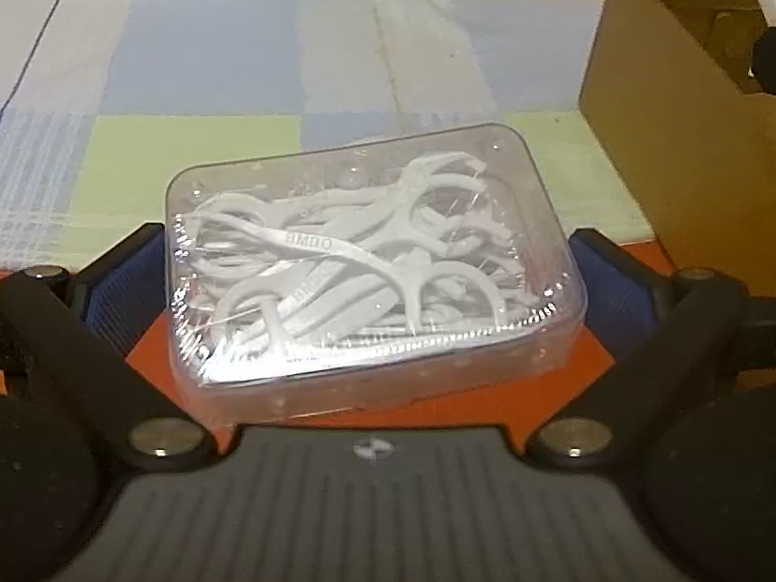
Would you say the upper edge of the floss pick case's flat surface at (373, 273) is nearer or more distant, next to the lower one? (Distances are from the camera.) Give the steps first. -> Normal (right, down, forward): [0.00, -0.50, -0.87]
Result: more distant
